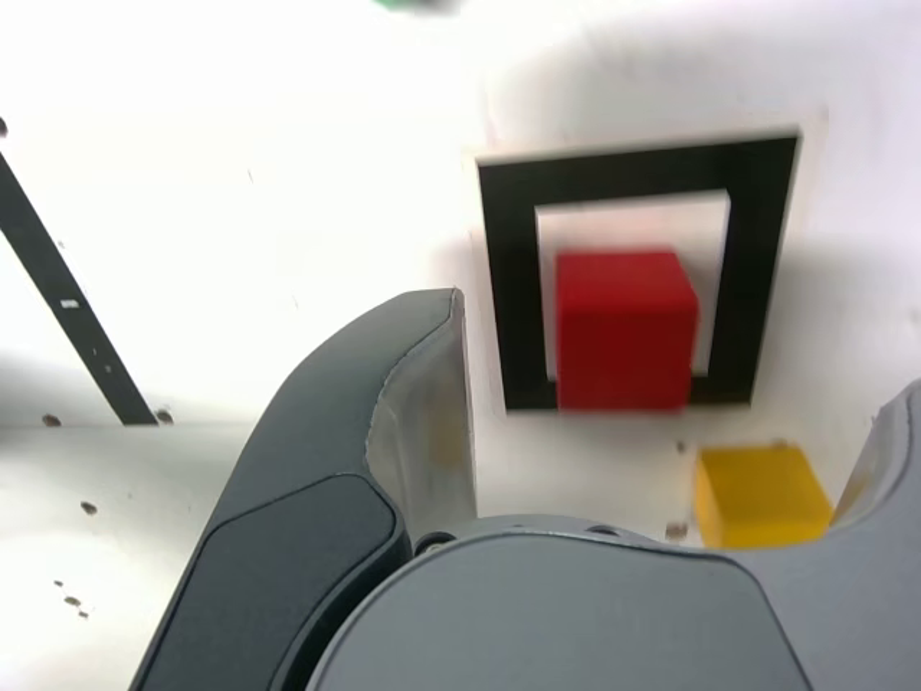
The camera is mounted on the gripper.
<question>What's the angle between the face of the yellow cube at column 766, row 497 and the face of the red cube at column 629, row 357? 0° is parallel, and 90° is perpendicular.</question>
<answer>88 degrees</answer>
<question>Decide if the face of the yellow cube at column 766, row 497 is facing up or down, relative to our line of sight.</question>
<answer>Up</answer>
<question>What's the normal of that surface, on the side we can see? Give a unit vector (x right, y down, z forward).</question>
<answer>[-0.17, -0.83, -0.54]</answer>
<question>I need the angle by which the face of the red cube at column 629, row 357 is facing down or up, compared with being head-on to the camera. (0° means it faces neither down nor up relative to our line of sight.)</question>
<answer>Down by 33 degrees</answer>
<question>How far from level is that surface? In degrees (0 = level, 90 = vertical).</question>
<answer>2 degrees</answer>
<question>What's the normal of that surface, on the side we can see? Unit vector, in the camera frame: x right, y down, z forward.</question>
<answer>[-0.12, 0.53, -0.84]</answer>
